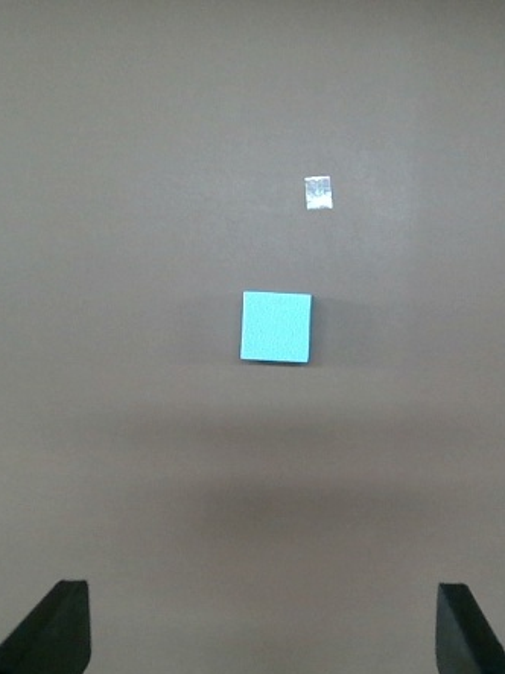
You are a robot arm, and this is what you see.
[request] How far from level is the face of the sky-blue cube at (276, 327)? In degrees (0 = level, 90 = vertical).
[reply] 1°.
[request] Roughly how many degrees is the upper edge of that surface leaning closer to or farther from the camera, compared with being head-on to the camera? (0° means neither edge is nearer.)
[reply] Closer by 3°.
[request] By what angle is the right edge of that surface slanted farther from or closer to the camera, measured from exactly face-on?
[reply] Closer by 4°.
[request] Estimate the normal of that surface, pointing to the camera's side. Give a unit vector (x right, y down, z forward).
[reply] x=-0.10, y=0.07, z=-0.99
